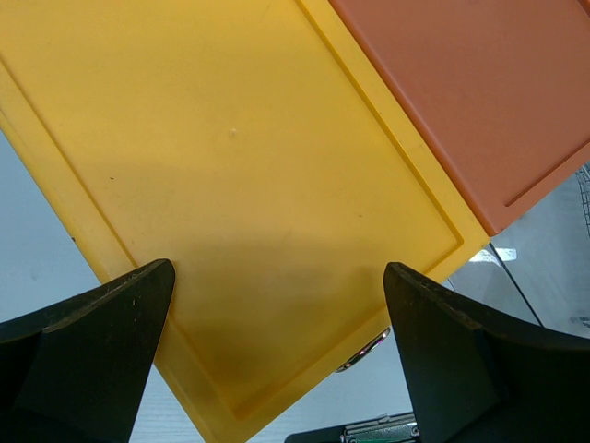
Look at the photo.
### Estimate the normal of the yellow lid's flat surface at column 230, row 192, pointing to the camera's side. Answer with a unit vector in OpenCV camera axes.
[0.20, -0.18, -0.96]

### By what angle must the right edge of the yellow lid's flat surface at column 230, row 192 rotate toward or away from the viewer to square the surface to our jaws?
Turn it 11 degrees toward the viewer

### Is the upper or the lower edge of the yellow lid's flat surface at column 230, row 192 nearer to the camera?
Lower

